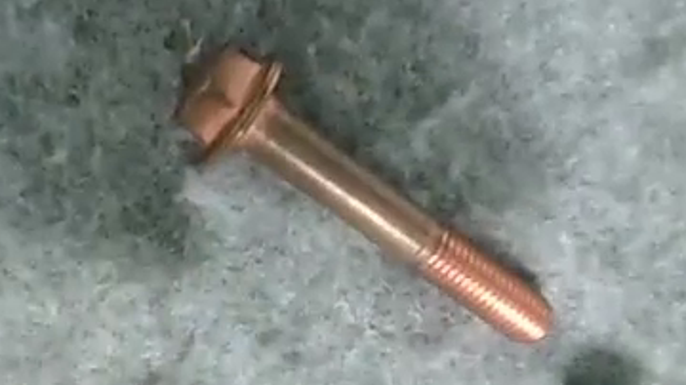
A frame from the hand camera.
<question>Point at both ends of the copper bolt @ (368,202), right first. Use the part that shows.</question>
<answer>(546,334) and (193,72)</answer>
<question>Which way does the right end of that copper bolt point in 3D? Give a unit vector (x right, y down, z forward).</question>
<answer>(0.77, 0.57, 0.30)</answer>
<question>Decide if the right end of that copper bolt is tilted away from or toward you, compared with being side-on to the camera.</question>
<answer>Away from me.</answer>
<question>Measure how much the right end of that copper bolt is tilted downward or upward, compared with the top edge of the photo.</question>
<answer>Downward by 37°.</answer>
